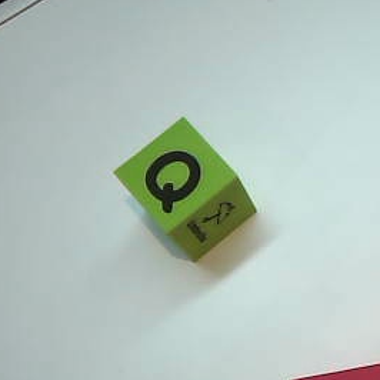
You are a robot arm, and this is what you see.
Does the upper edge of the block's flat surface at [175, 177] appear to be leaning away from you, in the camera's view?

Yep.

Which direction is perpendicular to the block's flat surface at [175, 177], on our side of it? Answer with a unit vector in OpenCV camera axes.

[-0.30, -0.39, -0.87]

